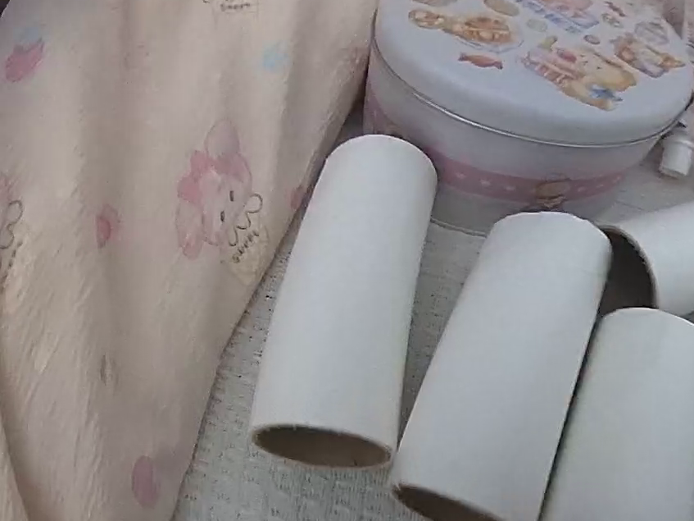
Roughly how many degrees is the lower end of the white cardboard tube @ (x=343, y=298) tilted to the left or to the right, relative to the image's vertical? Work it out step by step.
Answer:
Ends: lower (x=318, y=465); upper (x=390, y=137)
Result: 12 deg to the left
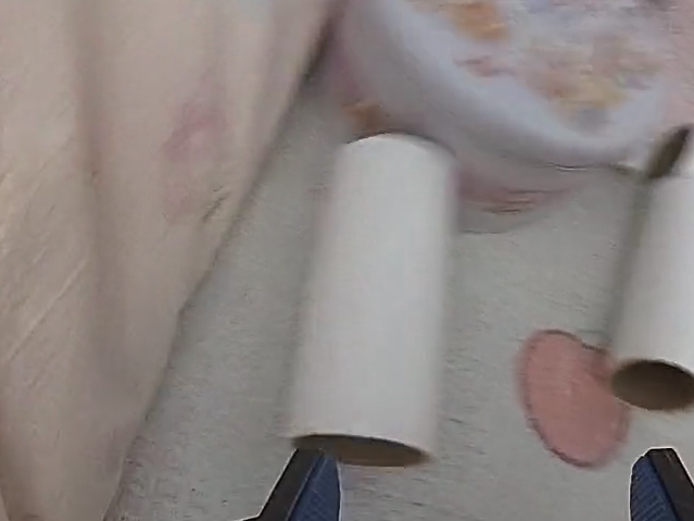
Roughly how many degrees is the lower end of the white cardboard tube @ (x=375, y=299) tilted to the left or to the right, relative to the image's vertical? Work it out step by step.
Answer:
Ends: lower (x=357, y=464); upper (x=398, y=134)
Result: 7 deg to the left
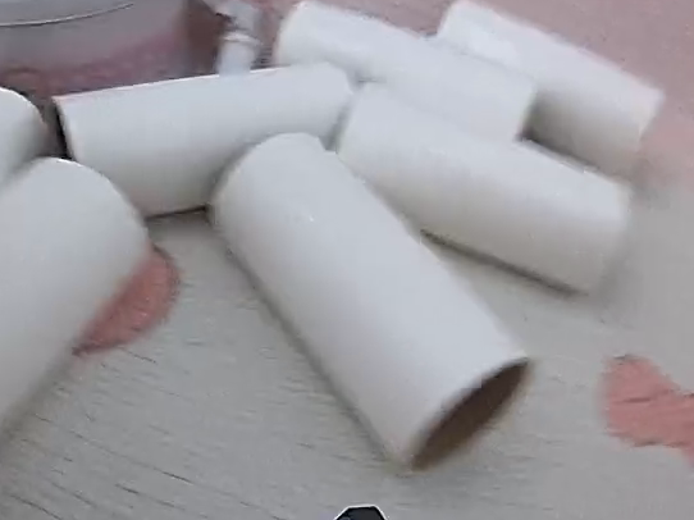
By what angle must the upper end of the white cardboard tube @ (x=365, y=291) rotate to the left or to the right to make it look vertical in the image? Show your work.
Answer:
Ends: upper (x=248, y=154); lower (x=477, y=433)
Result: turn it 39 deg to the right
